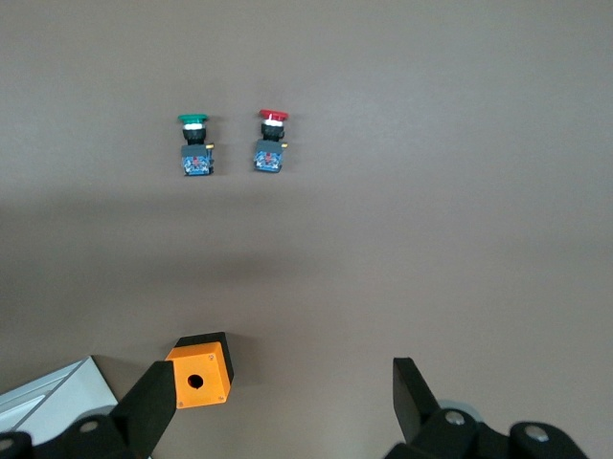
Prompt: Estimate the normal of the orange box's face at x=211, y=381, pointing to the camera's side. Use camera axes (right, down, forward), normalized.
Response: x=0.01, y=0.20, z=-0.98

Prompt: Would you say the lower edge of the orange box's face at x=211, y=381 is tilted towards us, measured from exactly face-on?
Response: No

